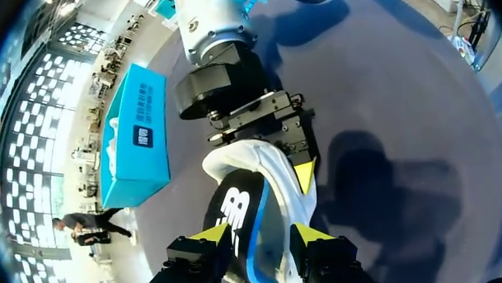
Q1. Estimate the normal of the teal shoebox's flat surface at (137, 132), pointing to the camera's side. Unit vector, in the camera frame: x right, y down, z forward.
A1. (0.78, -0.45, -0.44)

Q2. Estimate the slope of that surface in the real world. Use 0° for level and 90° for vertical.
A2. 89°

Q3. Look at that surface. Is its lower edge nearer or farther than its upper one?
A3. nearer

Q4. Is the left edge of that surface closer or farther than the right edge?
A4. closer

